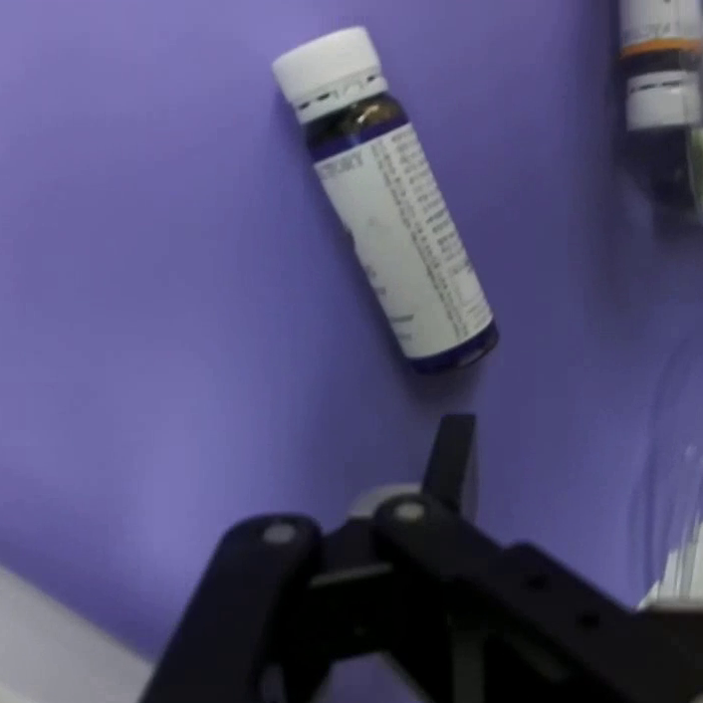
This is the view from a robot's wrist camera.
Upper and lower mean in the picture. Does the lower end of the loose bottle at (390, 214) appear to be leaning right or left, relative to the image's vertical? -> right
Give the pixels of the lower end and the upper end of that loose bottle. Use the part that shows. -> (461, 367) and (310, 41)
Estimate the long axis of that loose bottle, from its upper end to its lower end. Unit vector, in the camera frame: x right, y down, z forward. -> x=0.43, y=0.88, z=0.20
